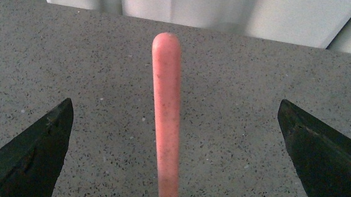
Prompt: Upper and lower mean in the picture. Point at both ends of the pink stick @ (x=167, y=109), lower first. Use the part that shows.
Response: (x=168, y=196) and (x=166, y=32)

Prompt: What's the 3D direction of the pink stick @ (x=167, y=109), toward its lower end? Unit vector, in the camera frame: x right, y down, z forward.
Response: x=-0.01, y=0.82, z=0.57

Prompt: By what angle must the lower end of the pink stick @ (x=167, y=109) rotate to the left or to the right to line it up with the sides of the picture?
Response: Turn it 1 degree left.

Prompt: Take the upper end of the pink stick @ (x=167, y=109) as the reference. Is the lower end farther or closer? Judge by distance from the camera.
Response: Farther.

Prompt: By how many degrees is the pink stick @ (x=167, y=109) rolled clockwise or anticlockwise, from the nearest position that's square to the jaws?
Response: 3 degrees anticlockwise.

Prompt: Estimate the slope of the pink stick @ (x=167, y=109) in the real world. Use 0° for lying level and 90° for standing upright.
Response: 63 degrees.

